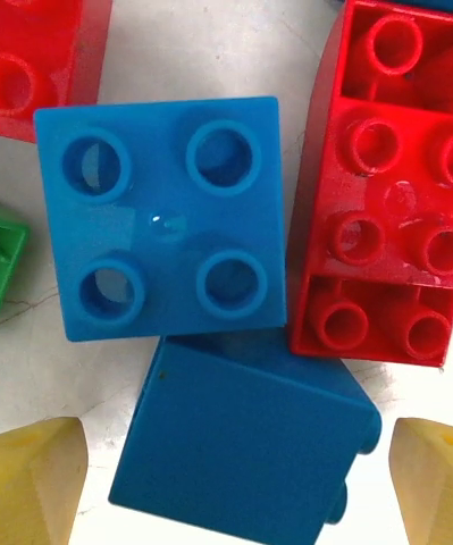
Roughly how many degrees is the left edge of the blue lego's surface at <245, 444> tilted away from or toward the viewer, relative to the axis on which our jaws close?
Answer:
4° toward the viewer
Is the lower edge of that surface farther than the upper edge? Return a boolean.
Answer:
true
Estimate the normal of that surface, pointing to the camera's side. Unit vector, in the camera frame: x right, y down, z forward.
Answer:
x=0.05, y=0.20, z=-0.98
